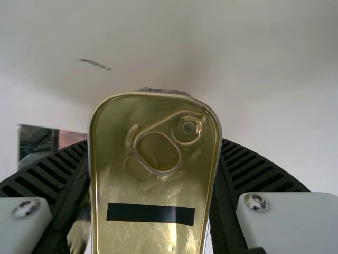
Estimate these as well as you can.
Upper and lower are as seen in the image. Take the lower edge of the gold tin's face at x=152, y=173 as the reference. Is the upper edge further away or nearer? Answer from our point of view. Nearer
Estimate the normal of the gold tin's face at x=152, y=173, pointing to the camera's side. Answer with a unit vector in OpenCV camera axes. [0.03, 0.17, -0.99]
